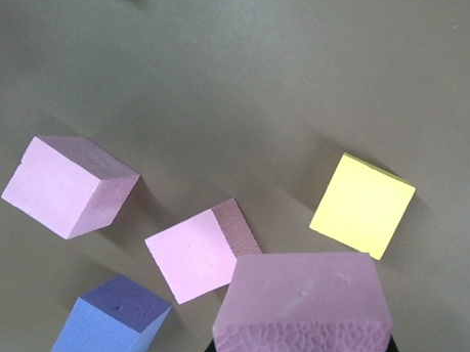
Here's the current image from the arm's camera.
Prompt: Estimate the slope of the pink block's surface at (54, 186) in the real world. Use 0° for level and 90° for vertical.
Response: 1 deg.

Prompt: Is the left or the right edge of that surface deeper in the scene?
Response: The left edge.

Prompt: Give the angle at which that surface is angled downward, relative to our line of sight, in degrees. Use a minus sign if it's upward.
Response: 7

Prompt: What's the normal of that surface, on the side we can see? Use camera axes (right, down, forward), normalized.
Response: [-0.27, 0.07, -0.96]

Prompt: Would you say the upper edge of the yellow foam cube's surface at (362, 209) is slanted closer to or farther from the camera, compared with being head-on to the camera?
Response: Closer to the camera.

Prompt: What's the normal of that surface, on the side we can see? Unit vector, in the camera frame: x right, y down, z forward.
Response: [-0.28, 0.09, -0.95]

